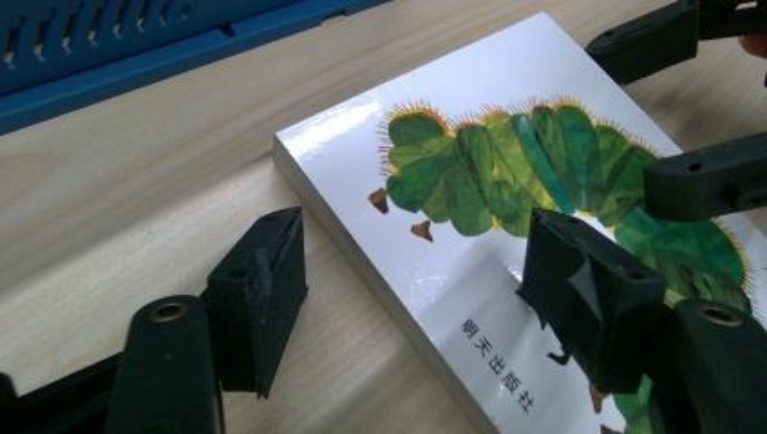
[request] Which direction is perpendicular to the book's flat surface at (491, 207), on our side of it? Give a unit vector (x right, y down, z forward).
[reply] x=0.25, y=-0.40, z=-0.88
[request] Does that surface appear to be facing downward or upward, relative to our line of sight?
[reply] Up
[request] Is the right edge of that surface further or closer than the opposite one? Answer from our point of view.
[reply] Further
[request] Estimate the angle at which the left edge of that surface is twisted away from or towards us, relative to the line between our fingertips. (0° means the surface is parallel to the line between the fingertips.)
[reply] 14 deg towards
